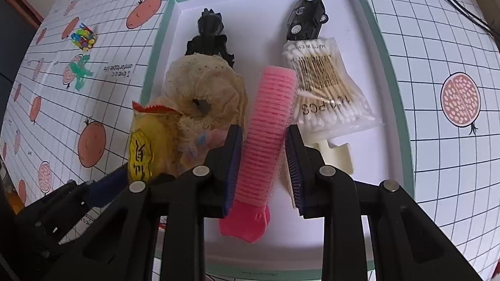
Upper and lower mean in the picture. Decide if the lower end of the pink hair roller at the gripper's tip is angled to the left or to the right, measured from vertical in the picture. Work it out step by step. Ends: lower (242, 241); upper (280, 67)
Result: to the left
